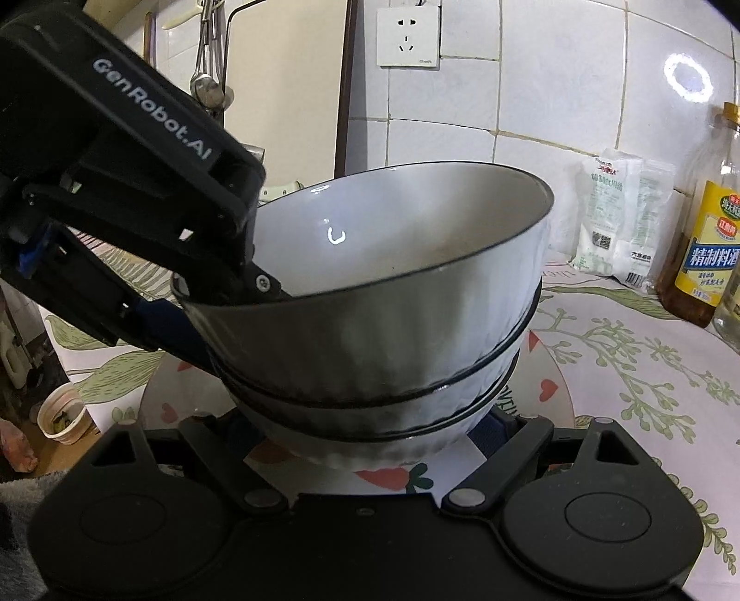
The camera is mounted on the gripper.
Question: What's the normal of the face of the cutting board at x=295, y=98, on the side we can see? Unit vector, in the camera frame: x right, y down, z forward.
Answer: (-0.52, 0.35, -0.78)

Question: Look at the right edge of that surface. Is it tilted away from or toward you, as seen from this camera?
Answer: toward

